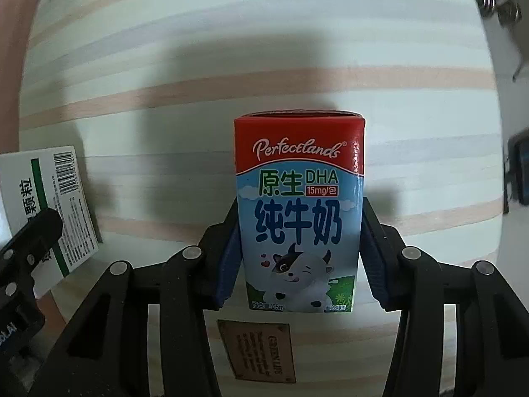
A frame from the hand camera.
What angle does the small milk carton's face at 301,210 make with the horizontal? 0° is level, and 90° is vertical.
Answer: 1°
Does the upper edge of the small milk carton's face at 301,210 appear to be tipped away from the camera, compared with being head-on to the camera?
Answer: no
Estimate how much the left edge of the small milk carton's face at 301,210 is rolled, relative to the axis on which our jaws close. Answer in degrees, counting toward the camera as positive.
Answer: -1
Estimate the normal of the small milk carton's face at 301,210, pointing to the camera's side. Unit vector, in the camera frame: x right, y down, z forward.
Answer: x=-0.15, y=0.28, z=-0.95
